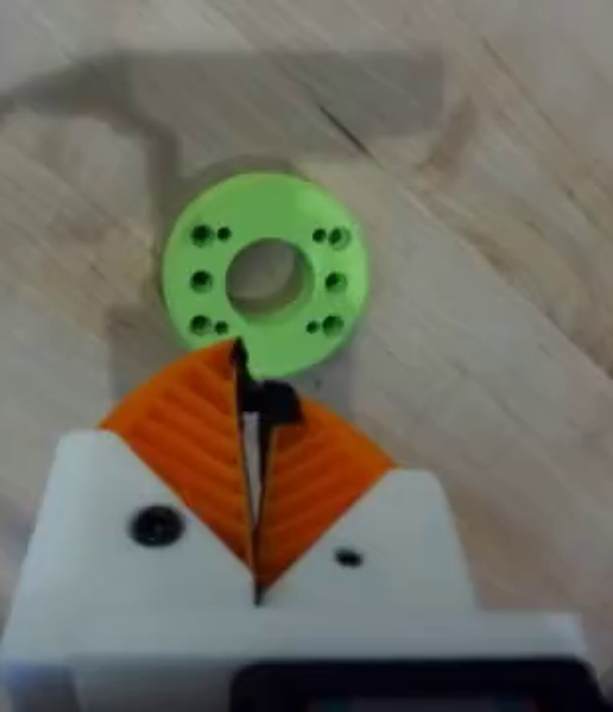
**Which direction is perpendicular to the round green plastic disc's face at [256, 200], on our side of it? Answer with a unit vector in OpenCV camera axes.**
x=0.22, y=0.32, z=-0.92

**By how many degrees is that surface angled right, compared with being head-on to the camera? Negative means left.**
9

